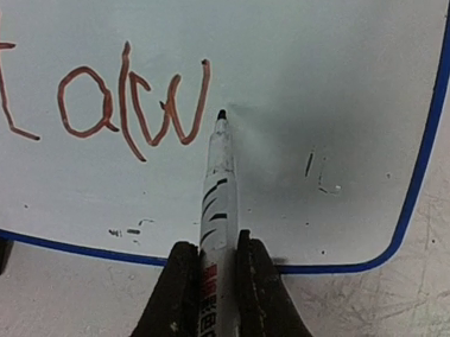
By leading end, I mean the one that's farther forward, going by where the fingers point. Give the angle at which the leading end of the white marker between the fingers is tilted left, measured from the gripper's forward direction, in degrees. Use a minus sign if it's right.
-2
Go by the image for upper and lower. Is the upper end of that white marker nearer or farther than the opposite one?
Farther.
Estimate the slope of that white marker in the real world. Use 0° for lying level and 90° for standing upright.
28°.
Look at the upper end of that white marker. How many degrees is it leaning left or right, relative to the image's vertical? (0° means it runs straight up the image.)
Right by 1°.
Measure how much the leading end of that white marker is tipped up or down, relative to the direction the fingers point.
Down by 5°.
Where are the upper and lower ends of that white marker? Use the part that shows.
x=222, y=109 and x=216, y=336
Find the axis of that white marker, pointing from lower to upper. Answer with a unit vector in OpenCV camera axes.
x=0.00, y=-0.60, z=0.80
